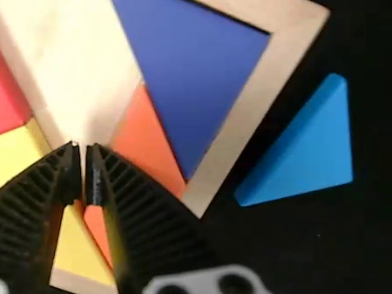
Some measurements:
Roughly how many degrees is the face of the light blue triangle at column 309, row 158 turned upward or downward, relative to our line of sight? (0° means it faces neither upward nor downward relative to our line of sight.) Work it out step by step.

Normal (right, down, forward): [0.13, 0.48, -0.87]
Result: Downward by 31°.

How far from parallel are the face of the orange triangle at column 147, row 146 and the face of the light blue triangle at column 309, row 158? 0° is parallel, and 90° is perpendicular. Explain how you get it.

Normal (right, down, forward): [0.05, 0.49, -0.87]
Other normal: [0.13, 0.48, -0.87]
Result: 5°.

